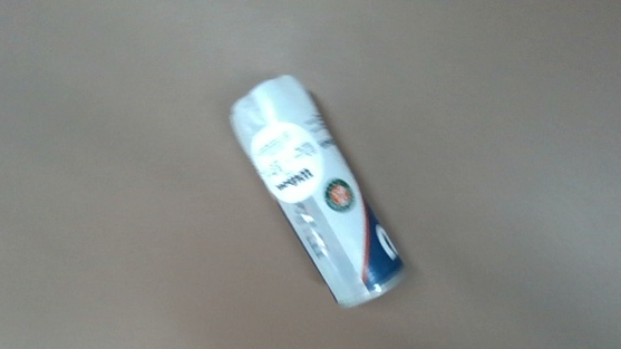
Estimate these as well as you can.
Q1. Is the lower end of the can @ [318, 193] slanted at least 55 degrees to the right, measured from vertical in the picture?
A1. nope

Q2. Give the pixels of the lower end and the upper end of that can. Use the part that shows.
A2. [377, 296] and [255, 86]

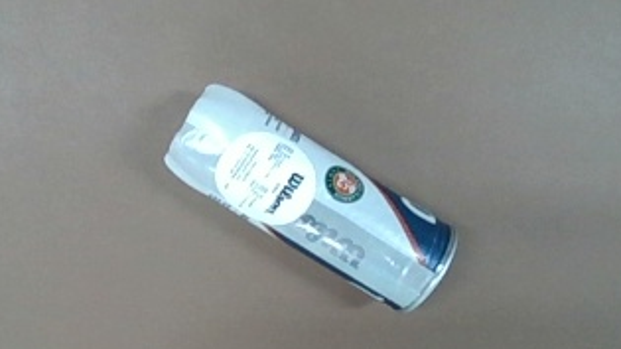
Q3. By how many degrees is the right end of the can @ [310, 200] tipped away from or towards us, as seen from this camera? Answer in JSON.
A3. {"direction": "away", "degrees": 9}

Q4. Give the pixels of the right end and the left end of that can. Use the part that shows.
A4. [440, 281] and [184, 121]

